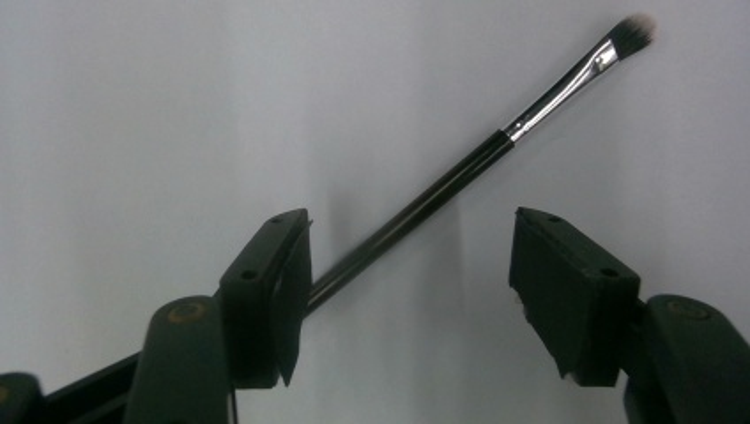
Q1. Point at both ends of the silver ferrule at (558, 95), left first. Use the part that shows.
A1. (509, 137) and (615, 45)

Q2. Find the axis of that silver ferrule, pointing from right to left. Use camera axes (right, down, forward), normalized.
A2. x=-0.75, y=0.65, z=0.06

